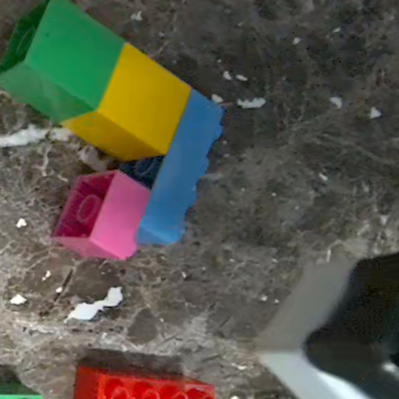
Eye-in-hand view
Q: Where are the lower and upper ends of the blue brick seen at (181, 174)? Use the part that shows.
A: (152, 248) and (211, 96)
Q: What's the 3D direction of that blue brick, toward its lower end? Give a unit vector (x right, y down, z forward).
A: [-0.31, 0.90, -0.32]
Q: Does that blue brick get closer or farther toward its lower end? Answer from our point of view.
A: closer
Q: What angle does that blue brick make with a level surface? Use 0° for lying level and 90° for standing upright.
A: 1 degree
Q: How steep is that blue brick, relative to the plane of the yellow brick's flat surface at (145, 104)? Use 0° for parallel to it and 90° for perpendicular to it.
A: 1 degree
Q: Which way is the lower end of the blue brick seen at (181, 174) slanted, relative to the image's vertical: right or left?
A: left
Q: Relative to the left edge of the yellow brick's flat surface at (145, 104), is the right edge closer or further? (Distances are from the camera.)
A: further
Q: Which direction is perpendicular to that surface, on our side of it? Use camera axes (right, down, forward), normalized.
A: [0.67, -0.02, -0.74]
